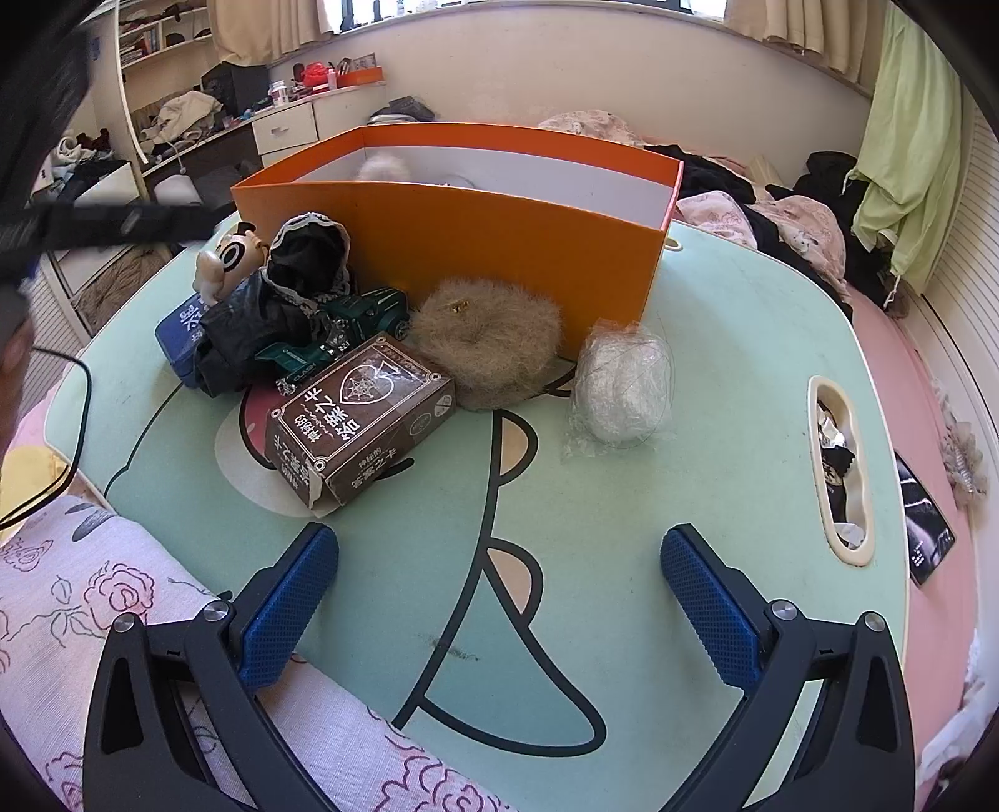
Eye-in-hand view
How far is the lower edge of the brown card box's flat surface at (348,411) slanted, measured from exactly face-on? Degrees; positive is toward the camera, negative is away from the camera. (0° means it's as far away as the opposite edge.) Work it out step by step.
Normal (right, down, forward): (0.04, -0.61, -0.79)
Result: 39
